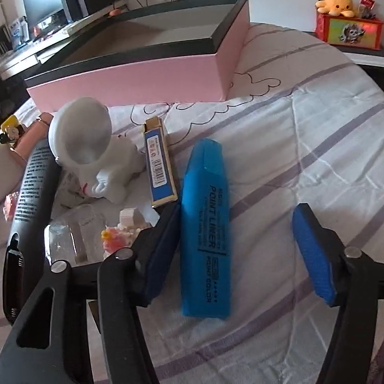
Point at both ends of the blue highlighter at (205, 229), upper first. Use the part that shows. (206, 138) and (208, 318)
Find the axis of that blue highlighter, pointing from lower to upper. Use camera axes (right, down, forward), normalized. x=0.04, y=-0.90, z=0.44
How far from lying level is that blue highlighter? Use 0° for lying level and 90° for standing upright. 8 degrees
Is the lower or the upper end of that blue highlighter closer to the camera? Lower
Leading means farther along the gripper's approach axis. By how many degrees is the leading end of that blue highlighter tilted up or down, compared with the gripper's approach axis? Up by 39 degrees
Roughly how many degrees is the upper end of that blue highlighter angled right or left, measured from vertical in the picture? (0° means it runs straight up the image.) 0 degrees
